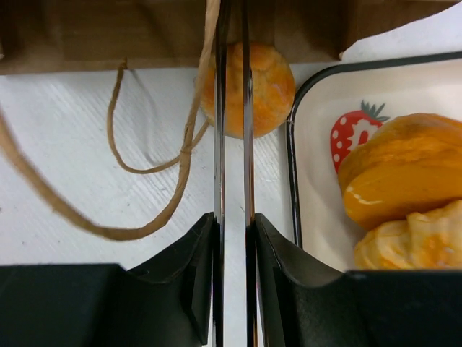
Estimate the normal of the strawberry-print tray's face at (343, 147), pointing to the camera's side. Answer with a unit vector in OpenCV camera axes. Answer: (0.05, 0.18, -0.98)
